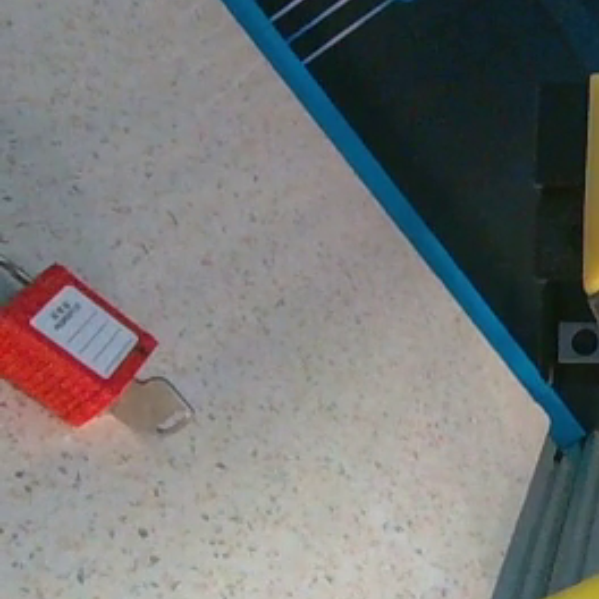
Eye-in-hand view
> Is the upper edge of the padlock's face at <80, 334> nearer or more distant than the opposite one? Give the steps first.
Normal (right, down, forward): [0.65, -0.53, -0.55]
Result: More distant
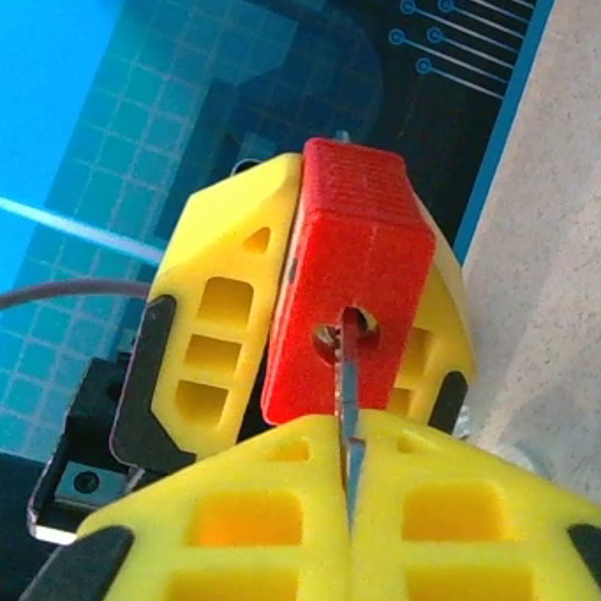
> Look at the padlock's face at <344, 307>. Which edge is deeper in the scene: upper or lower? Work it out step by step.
Normal (right, down, forward): [-0.03, 0.41, -0.91]
Result: Lower
